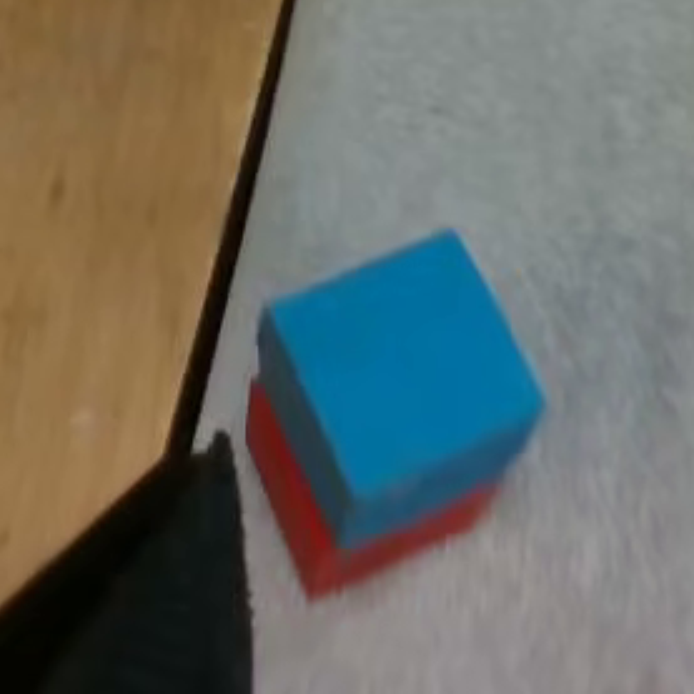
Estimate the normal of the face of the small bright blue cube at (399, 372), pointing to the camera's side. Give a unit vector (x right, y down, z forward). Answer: x=0.04, y=-0.34, z=-0.94
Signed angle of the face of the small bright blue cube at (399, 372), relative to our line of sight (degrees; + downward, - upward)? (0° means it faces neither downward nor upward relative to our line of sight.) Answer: -19
